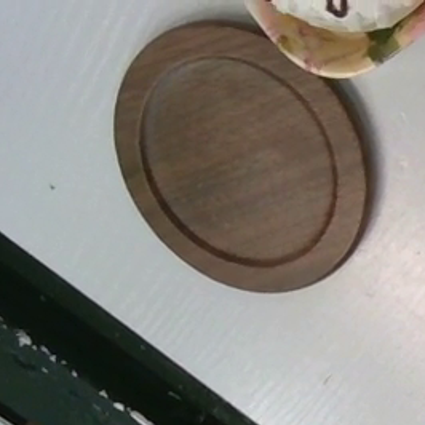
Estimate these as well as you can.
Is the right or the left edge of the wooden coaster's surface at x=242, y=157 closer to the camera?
Right
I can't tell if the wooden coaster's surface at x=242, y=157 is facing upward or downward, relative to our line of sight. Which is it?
Down
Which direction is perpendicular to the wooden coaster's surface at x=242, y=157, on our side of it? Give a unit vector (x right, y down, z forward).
(-0.50, 0.26, -0.83)
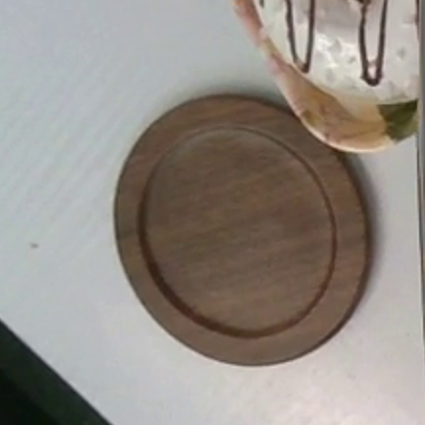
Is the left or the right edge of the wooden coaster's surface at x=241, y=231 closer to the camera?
Right
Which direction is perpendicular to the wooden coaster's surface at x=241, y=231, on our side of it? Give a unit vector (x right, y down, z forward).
(-0.41, 0.05, -0.91)
